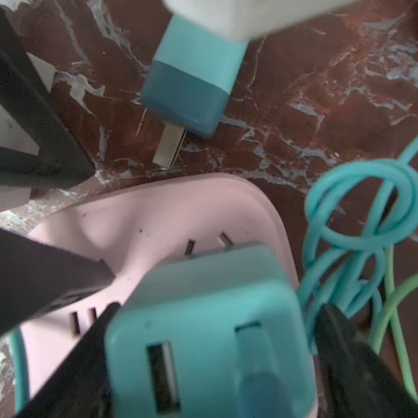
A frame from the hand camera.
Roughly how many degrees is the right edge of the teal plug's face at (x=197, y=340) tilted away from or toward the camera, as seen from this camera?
0 degrees.
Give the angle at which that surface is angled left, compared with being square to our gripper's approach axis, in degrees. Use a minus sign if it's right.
-3
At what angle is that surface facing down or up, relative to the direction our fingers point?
39 degrees up.
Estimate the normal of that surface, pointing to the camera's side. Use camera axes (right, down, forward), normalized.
[0.02, 0.01, -1.00]
